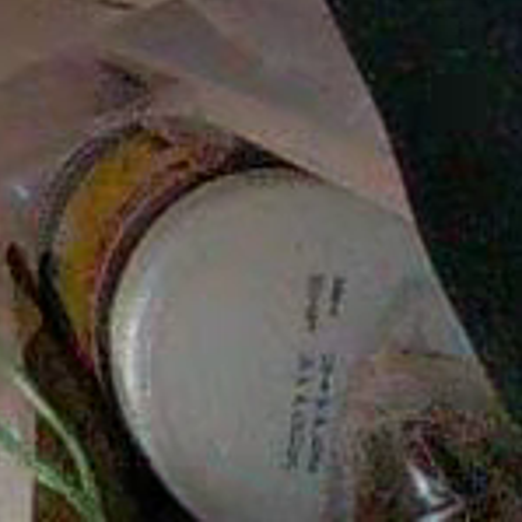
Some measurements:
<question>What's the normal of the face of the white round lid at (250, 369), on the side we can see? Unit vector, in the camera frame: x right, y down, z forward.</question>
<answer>(-0.10, 0.08, -0.99)</answer>
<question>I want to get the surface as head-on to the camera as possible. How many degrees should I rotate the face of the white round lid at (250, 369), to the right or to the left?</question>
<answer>Turn it to the right by 6 degrees.</answer>
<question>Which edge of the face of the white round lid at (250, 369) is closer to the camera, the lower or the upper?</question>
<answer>The upper edge.</answer>
